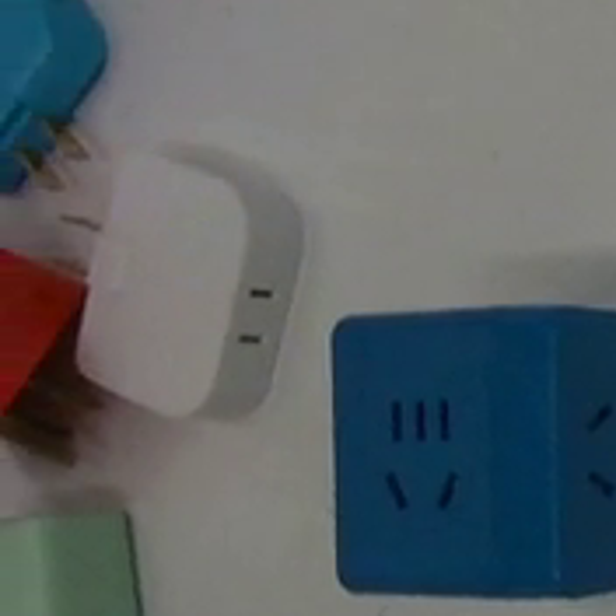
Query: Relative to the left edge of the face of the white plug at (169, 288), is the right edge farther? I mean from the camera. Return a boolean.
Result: false
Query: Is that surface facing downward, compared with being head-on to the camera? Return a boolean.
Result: false
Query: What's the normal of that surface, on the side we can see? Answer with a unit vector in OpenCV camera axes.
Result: x=-0.75, y=-0.10, z=-0.66
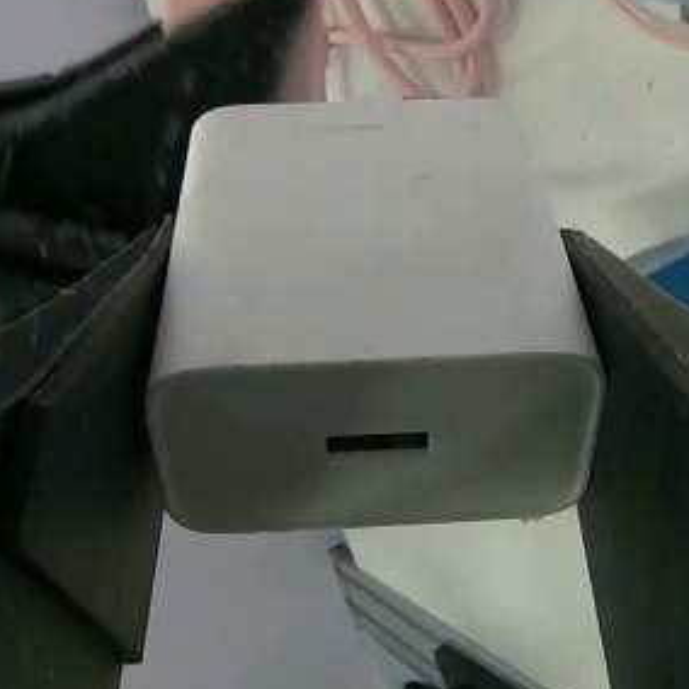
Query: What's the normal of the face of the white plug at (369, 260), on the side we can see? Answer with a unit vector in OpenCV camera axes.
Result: x=-0.02, y=-0.73, z=-0.68
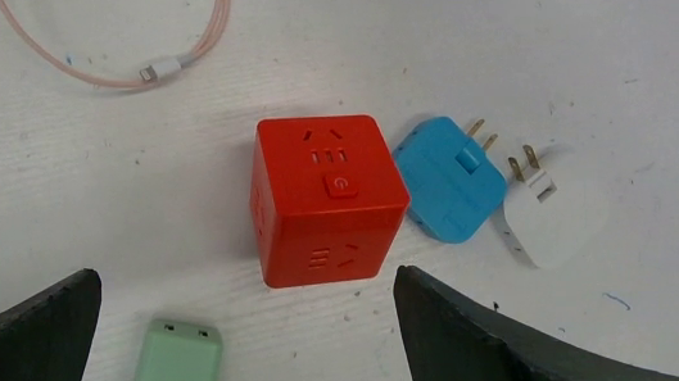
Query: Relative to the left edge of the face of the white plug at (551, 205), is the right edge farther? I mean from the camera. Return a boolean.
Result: true
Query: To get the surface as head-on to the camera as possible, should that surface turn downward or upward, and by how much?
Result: turn it 6° down
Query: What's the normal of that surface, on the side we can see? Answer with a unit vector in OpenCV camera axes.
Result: x=0.38, y=-0.10, z=-0.92
